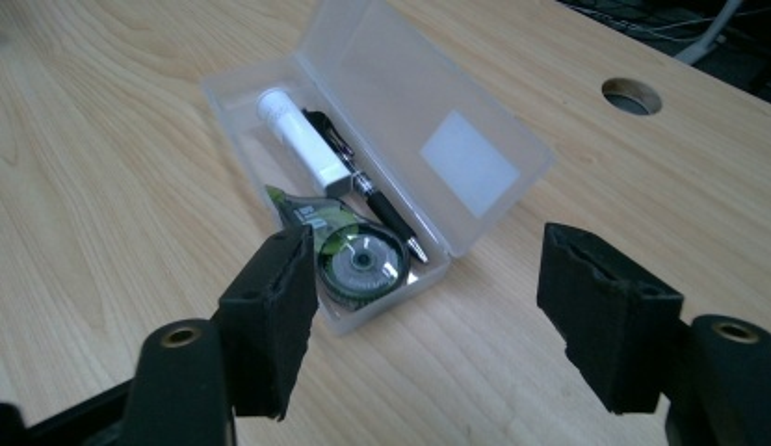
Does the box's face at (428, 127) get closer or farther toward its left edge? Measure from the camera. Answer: farther
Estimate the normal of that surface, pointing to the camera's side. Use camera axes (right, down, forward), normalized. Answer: [-0.68, 0.00, -0.73]
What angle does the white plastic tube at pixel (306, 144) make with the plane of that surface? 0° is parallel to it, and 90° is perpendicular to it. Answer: 5°
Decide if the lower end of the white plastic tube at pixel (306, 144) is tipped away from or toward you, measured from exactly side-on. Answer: toward
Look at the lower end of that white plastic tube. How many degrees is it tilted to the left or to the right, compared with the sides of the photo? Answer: right by 40°
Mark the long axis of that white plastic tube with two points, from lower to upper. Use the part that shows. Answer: (346, 192) and (263, 92)
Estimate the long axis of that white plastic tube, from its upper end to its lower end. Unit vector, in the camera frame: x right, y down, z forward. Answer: [0.58, 0.69, -0.43]
